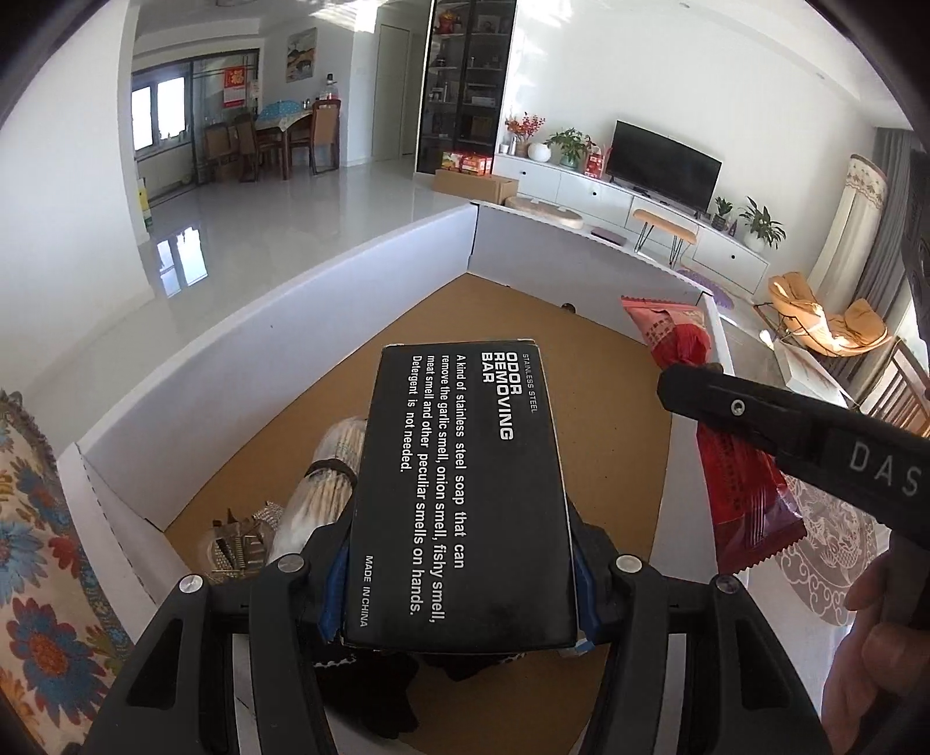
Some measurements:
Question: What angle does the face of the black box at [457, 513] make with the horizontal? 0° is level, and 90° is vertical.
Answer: 9 degrees

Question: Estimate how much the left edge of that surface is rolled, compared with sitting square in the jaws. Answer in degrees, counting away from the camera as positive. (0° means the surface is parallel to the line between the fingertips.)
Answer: 1

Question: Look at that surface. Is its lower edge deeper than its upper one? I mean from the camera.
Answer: No

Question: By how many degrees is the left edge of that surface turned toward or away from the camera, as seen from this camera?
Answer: 0 degrees

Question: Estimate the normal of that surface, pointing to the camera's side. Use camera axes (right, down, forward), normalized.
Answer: [0.01, -0.66, -0.75]

